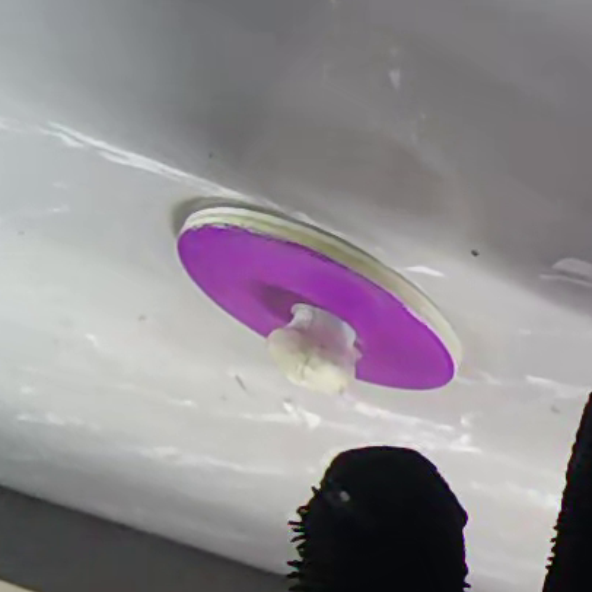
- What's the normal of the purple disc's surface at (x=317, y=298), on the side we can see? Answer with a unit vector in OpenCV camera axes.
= x=-0.43, y=0.81, z=-0.40
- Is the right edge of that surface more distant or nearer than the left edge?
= nearer
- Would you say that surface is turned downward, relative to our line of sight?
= yep
